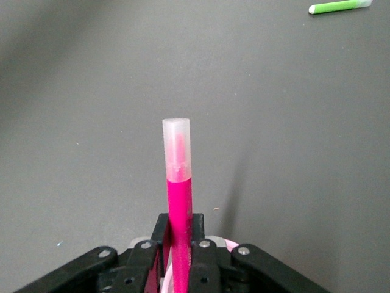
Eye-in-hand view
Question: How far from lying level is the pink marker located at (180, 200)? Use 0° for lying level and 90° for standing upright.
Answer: 30 deg

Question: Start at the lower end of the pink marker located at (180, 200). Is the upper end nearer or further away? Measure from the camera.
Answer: nearer

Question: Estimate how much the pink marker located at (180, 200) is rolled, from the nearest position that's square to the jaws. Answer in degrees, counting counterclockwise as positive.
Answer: 1

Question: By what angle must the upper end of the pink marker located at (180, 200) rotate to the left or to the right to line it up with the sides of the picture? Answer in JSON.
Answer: {"turn": "right", "degrees": 2}

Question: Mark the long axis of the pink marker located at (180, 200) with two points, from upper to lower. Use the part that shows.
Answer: (177, 119) and (184, 292)

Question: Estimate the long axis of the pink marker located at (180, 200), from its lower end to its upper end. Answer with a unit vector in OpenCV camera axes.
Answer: [-0.03, -1.00, -0.09]

